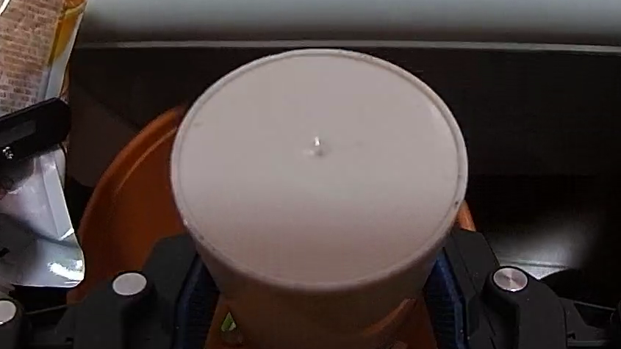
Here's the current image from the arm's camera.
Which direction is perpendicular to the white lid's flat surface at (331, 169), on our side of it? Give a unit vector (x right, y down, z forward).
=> x=0.01, y=-0.52, z=-0.86
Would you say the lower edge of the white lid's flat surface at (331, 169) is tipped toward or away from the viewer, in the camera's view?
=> Toward.
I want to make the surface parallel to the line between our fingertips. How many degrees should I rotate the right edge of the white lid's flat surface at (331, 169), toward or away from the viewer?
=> Turn it toward the viewer by 2°.
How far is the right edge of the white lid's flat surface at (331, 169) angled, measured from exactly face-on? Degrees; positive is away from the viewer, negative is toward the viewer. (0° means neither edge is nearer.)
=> 3
